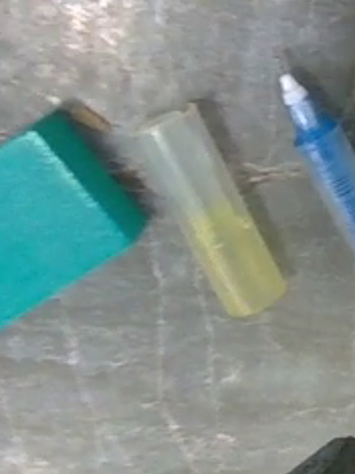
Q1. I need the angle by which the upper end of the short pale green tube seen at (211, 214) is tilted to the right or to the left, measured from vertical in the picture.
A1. To the left by 30°.

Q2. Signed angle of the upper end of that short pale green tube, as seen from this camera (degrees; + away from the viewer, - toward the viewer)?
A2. -11

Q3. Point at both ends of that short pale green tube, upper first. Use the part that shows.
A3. (153, 113) and (265, 309)

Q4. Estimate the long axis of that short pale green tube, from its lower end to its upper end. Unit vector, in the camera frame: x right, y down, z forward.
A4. x=-0.47, y=-0.86, z=-0.19

